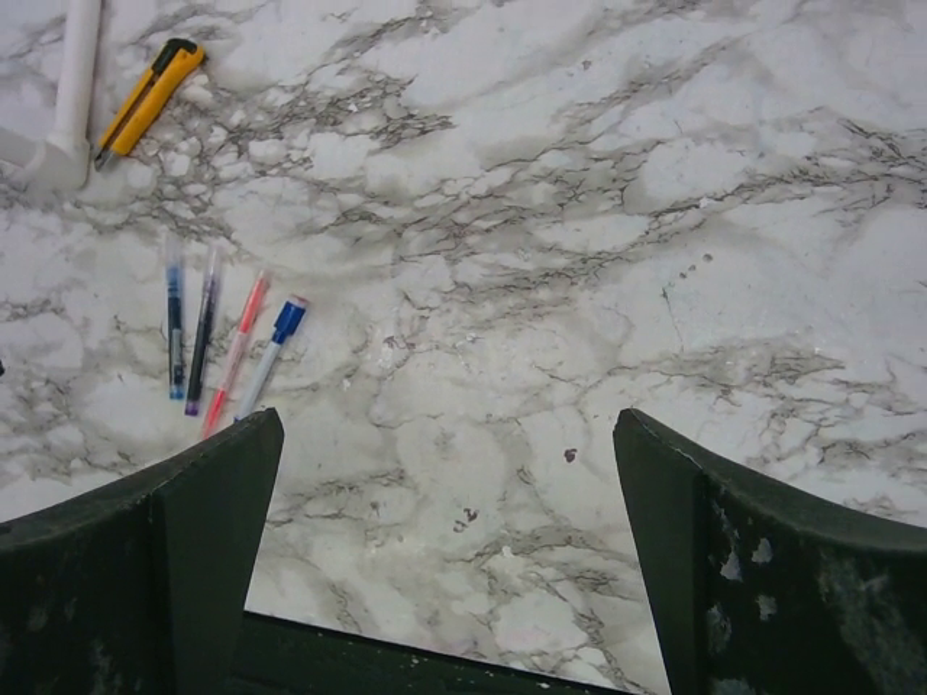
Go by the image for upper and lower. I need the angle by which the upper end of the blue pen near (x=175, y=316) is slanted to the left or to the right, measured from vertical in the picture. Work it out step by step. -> Ends: upper (x=172, y=232); lower (x=177, y=399)
Result: 2° left
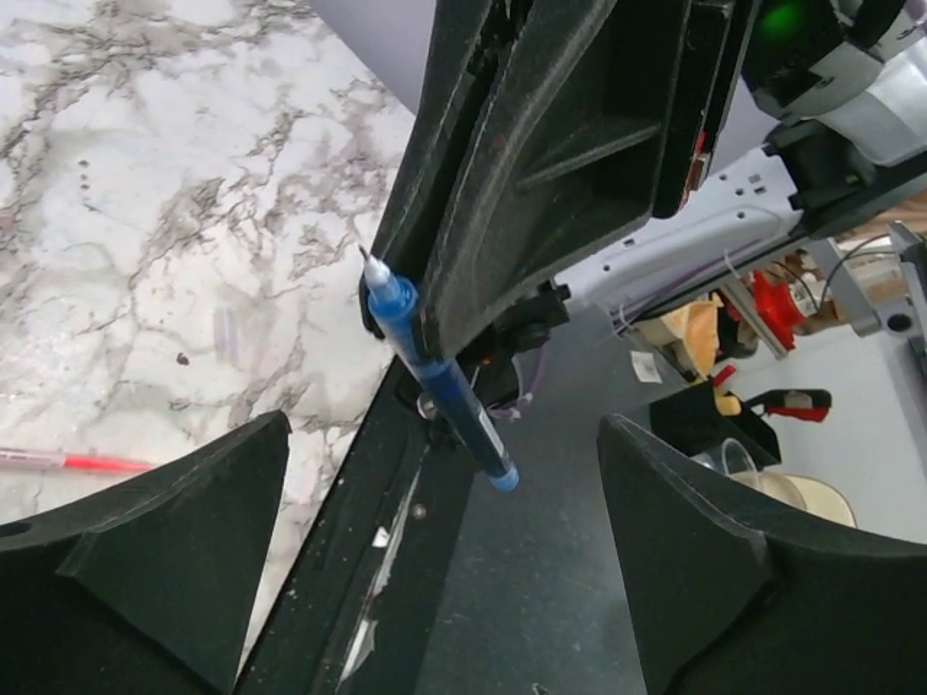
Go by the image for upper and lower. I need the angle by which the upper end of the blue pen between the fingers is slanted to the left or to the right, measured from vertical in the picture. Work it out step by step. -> Ends: upper (x=353, y=254); lower (x=515, y=487)
Result: 35° left
